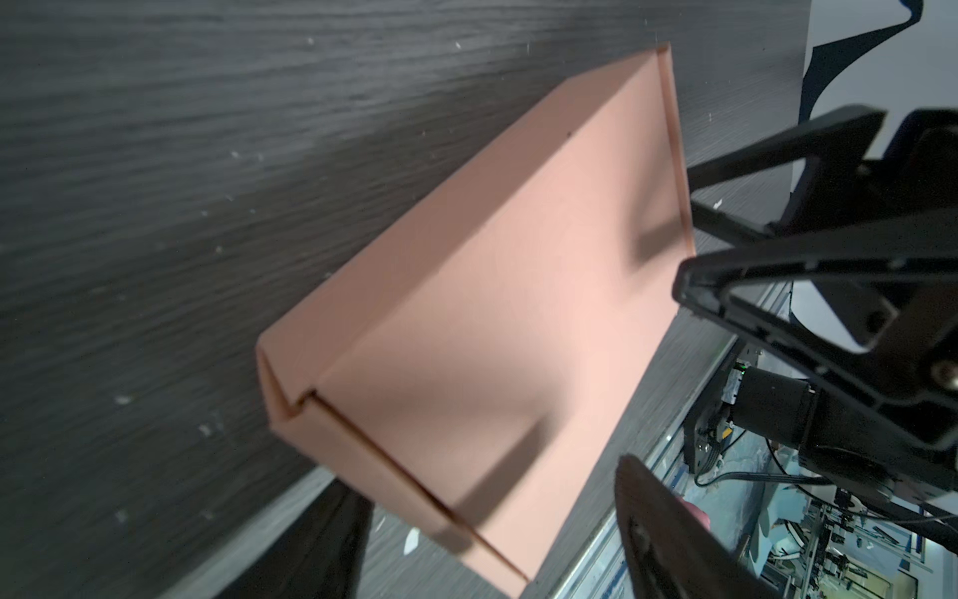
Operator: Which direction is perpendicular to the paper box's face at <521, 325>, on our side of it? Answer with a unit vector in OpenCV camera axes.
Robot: x=0.60, y=0.16, z=-0.78
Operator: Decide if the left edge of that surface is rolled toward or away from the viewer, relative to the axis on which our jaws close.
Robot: Toward the viewer.
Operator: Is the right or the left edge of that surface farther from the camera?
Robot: The right edge.
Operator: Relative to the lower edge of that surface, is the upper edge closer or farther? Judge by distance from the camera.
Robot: Closer.
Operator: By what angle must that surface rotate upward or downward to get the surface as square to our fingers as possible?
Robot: Turn it 17 degrees downward.
